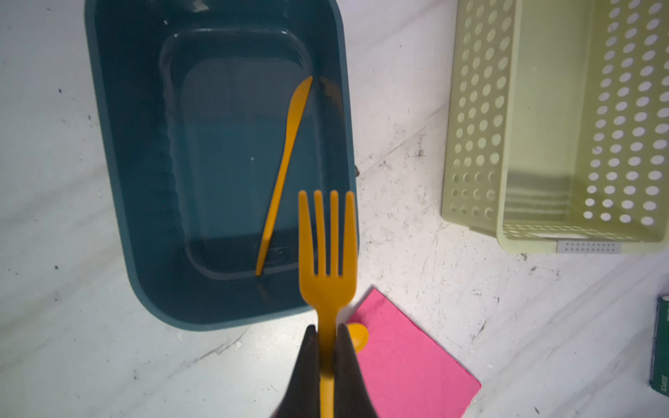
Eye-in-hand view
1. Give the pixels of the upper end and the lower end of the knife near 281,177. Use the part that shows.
305,74 and 258,276
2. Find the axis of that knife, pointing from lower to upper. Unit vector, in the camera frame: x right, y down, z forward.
[0.24, -0.97, -0.01]
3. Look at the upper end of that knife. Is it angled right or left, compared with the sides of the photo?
right
